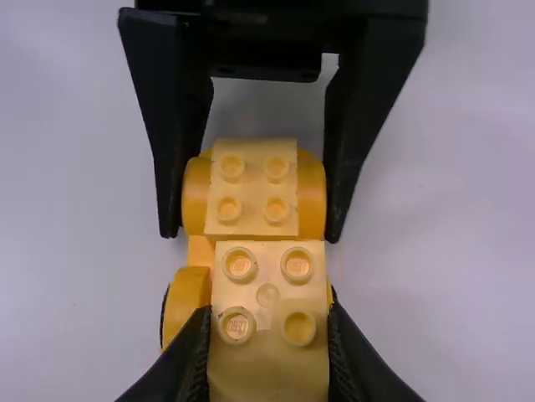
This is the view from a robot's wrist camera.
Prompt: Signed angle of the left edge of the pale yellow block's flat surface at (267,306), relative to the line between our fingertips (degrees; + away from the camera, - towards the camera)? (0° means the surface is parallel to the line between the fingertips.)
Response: 0

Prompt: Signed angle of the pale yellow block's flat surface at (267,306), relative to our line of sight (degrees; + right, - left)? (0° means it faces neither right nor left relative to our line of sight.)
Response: -1

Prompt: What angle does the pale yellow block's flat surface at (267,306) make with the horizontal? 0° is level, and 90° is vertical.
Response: 5°

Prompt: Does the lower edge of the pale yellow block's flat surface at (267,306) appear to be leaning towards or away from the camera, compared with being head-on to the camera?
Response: towards the camera

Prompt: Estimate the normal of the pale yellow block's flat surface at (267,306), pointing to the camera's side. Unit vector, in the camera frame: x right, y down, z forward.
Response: x=-0.01, y=-0.51, z=-0.86

